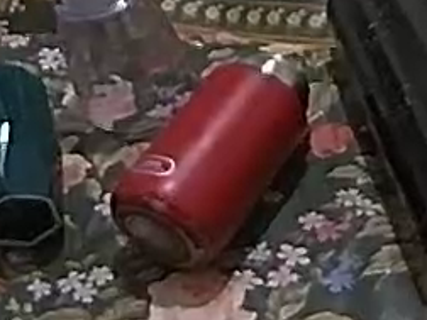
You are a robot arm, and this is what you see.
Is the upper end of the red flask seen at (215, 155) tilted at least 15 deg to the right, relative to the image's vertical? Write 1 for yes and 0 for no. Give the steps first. Ends: upper (287, 57); lower (143, 251)
Result: 1
